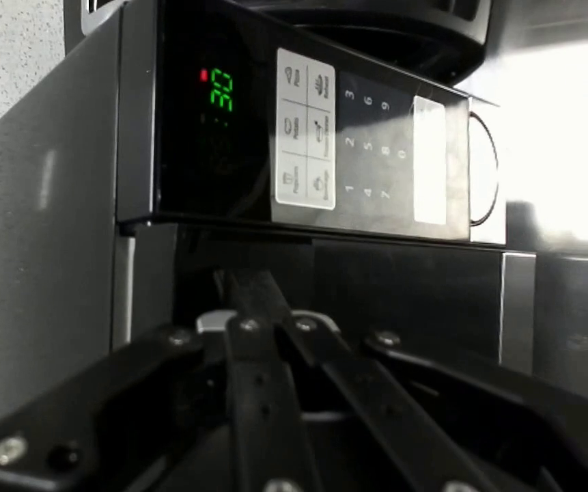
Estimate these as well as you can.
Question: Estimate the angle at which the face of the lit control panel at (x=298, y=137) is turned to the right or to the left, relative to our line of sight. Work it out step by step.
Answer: Normal (right, down, forward): x=0.69, y=-0.04, z=-0.72
Result: 45° right

